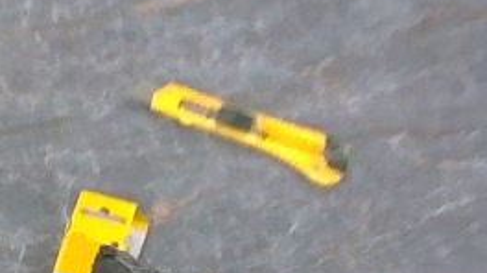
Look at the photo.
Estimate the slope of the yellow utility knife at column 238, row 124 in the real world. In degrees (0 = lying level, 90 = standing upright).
0°.
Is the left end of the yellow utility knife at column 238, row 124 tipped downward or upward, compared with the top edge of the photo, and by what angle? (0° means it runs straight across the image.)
Up by 20°.
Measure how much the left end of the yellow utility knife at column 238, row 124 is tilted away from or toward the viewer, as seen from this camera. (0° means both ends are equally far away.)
Away by 2°.
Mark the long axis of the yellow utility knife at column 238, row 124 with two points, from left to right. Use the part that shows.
column 137, row 87 and column 350, row 165
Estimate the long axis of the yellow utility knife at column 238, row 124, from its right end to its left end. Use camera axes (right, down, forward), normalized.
(-0.92, -0.38, 0.03)
